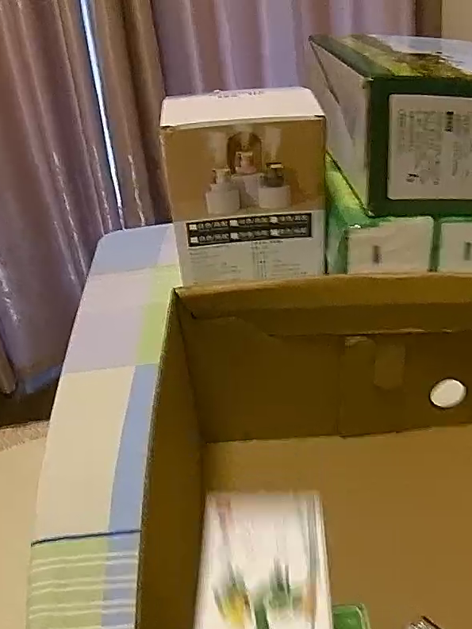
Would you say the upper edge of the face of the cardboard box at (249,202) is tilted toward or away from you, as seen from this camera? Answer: toward me
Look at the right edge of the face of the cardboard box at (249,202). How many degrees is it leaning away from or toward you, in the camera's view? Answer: 4 degrees away from me
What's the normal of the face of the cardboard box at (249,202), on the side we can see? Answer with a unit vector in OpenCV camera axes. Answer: (0.05, 0.53, -0.85)
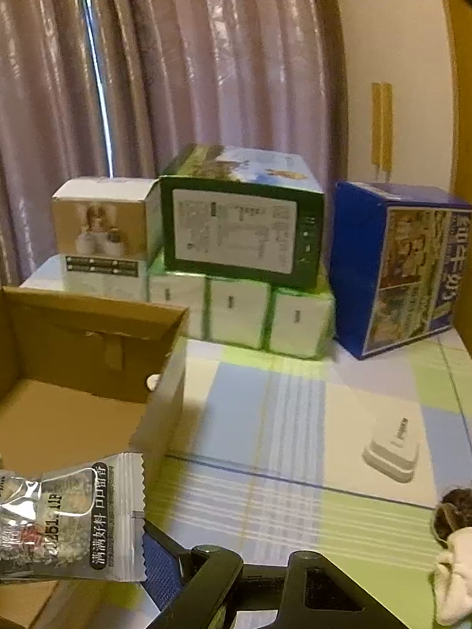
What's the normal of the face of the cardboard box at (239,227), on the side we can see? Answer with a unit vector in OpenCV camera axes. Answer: (-0.07, 0.47, -0.88)
